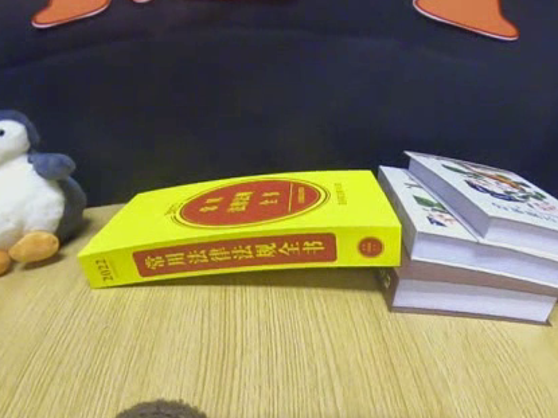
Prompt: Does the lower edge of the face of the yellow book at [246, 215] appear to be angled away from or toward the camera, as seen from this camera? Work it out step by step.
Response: Normal (right, down, forward): [-0.12, -0.92, -0.37]
Result: toward the camera

